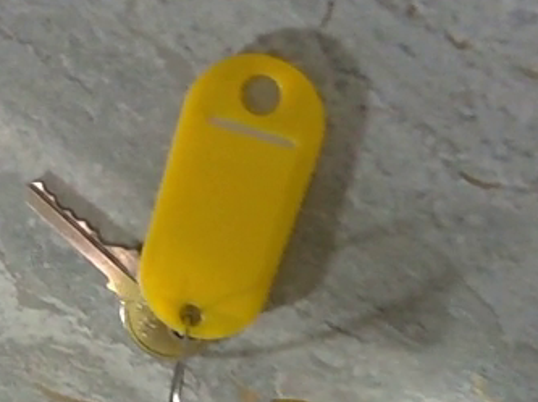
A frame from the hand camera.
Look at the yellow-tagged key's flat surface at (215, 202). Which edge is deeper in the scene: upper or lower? The lower edge
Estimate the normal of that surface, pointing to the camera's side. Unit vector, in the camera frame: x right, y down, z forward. x=-0.06, y=0.22, z=-0.97
